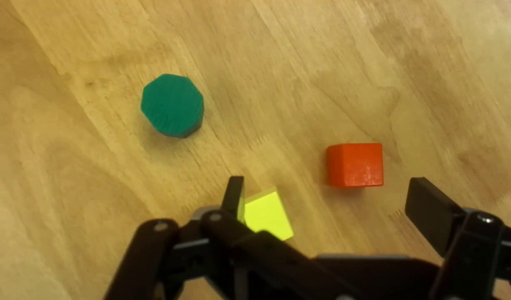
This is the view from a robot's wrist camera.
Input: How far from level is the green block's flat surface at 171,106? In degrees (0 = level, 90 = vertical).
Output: 1 degree
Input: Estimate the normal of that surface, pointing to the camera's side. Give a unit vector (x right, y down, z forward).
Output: (0.12, -0.04, -0.99)
